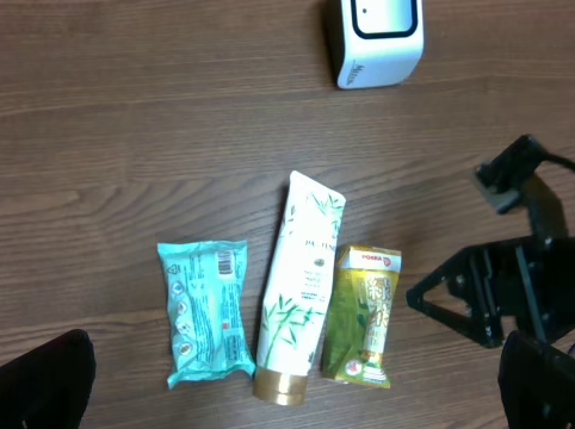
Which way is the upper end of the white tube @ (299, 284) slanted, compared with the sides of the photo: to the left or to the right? right
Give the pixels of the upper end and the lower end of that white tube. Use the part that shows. (317, 175) and (278, 403)
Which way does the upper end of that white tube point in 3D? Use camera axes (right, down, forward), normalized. [0.18, -0.94, 0.28]
